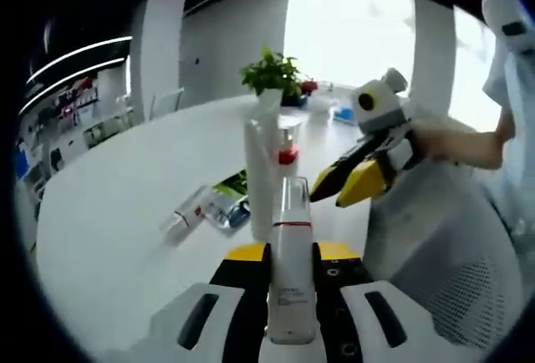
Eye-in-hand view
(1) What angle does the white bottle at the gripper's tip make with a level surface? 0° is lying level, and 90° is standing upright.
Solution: 9°
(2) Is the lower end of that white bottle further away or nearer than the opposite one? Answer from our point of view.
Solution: nearer
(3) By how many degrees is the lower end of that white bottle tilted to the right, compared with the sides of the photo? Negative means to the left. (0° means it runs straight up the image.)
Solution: 1
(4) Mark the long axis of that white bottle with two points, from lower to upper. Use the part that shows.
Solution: (293, 344) and (290, 177)
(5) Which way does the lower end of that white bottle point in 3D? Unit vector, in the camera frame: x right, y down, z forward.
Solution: x=-0.08, y=0.70, z=-0.71
